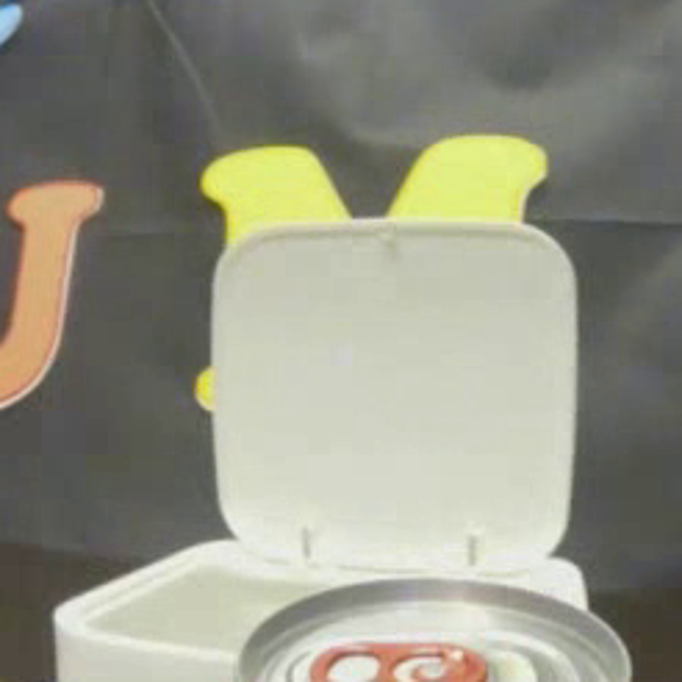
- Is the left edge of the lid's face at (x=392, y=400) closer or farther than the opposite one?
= farther
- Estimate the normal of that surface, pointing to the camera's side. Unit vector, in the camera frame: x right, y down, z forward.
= [-0.25, 0.01, -0.97]
